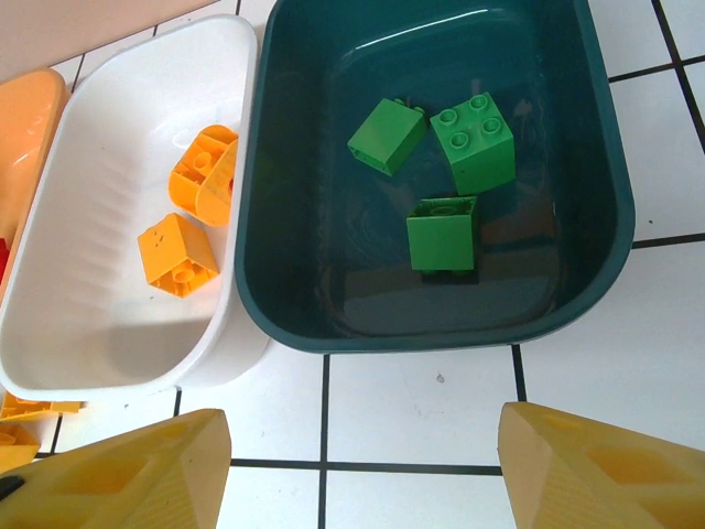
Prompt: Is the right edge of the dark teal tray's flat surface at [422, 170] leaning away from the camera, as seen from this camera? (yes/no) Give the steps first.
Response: Normal (right, down, forward): x=-0.34, y=-0.35, z=-0.87
Result: no

